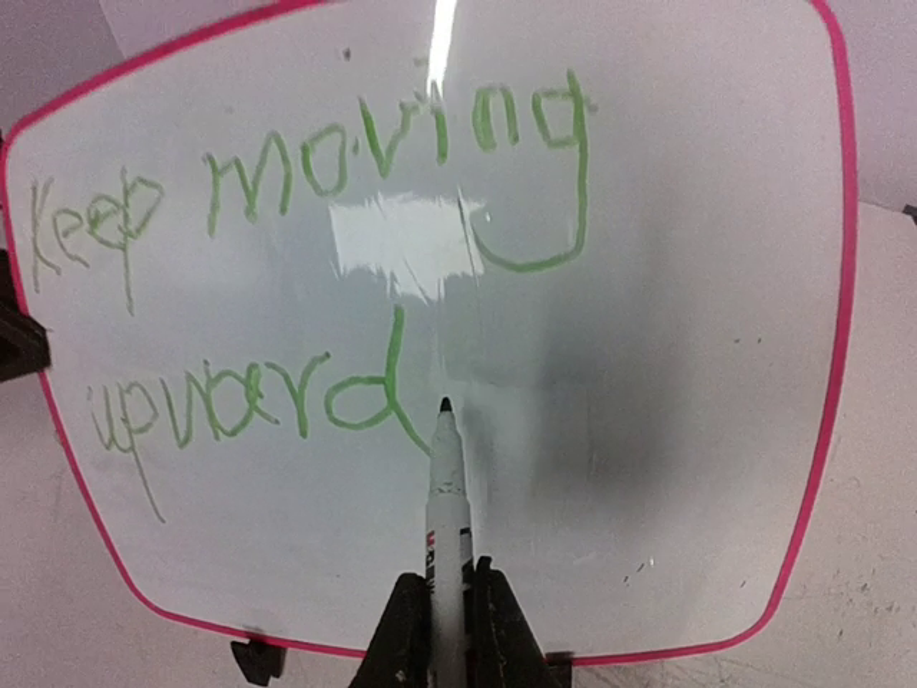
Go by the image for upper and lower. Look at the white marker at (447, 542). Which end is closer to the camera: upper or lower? The lower end
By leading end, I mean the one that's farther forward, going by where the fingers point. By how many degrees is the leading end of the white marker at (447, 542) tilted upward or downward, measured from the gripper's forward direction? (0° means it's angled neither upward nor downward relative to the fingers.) Upward by 3 degrees
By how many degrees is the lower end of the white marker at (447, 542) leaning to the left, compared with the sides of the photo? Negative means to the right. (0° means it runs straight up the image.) -1
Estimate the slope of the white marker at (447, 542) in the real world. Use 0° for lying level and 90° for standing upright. 24 degrees
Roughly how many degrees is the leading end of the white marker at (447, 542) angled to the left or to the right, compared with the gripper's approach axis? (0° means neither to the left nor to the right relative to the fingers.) To the left by 1 degree
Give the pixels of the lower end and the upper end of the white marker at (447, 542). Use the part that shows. (450, 687) and (445, 397)
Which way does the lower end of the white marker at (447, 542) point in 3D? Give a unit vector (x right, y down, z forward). x=0.03, y=0.49, z=-0.87
